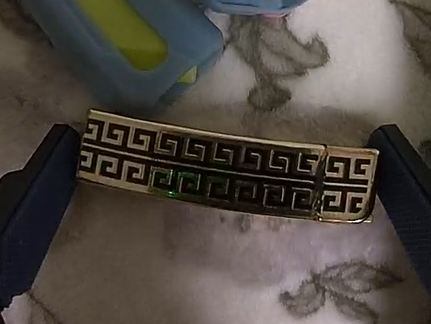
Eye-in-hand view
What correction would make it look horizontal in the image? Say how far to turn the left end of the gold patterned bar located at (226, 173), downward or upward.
turn it downward by 9°
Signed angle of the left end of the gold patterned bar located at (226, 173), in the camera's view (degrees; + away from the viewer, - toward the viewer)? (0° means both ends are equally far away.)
2
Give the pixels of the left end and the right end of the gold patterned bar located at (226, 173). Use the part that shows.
(80, 143) and (375, 191)
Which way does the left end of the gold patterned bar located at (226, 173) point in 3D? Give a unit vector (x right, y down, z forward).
x=-0.98, y=-0.17, z=0.06
